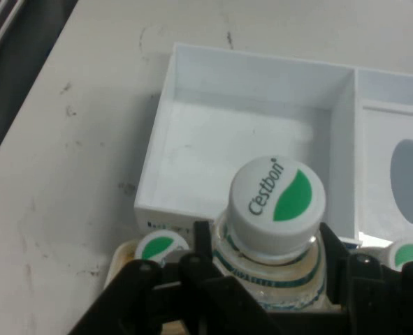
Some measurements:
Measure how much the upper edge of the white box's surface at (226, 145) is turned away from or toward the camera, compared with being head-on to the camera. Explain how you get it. Normal (right, down, forward): x=0.05, y=-0.45, z=-0.89
Result: 30 deg away
